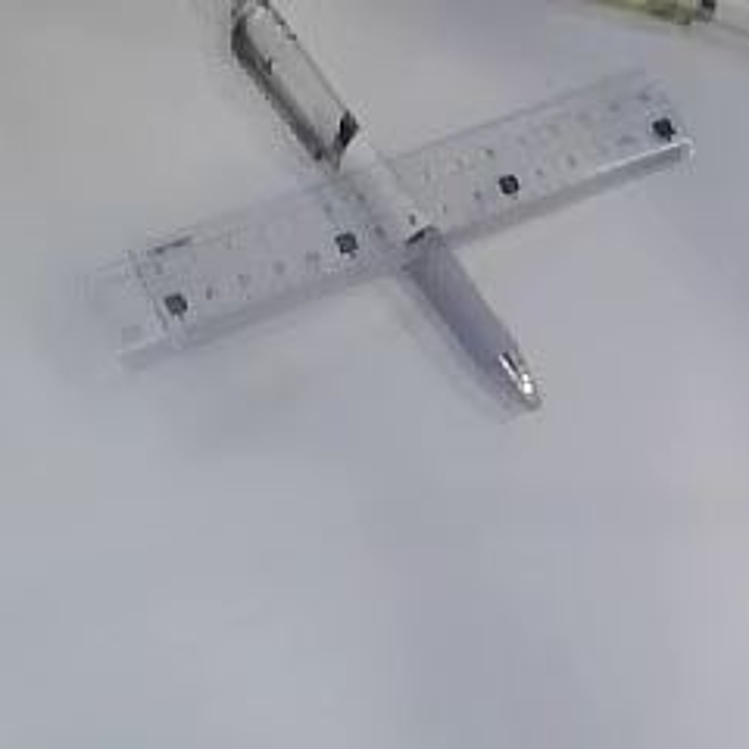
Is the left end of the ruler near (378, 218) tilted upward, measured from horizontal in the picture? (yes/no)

no

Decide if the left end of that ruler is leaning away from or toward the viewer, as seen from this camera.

toward the viewer

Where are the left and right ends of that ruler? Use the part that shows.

(102, 321) and (682, 104)

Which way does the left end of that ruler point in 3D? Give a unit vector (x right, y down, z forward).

[-0.90, 0.32, -0.29]

